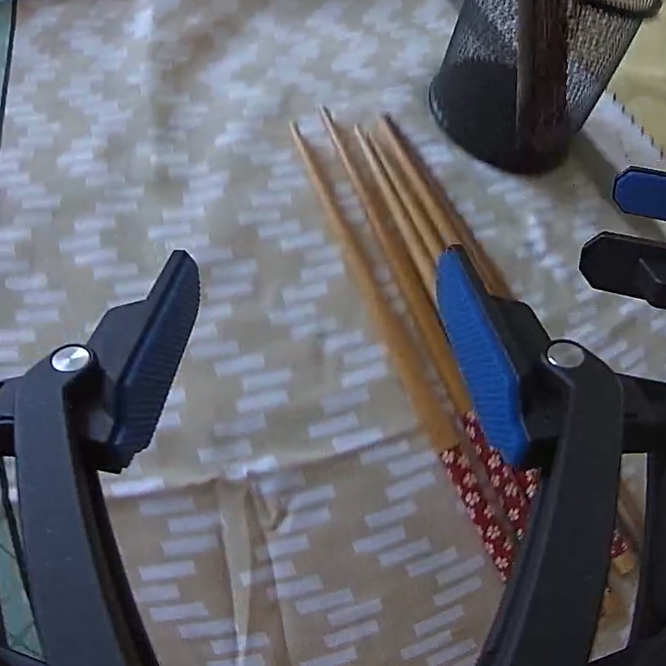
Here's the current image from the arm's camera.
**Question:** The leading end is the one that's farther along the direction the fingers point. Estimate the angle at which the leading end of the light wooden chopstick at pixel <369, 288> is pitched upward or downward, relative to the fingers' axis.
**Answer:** 31 deg upward.

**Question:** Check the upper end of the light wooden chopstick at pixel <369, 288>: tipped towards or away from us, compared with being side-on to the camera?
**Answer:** Away from us.

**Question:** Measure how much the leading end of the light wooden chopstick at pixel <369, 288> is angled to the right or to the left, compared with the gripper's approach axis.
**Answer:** 23 deg to the left.

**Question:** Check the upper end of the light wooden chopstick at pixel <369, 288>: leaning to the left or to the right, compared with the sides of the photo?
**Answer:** To the left.

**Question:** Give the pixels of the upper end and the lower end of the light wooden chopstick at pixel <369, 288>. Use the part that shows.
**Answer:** <291, 122> and <448, 449>

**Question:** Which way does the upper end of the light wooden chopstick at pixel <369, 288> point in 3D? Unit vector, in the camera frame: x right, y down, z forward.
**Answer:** x=-0.37, y=-0.88, z=0.30

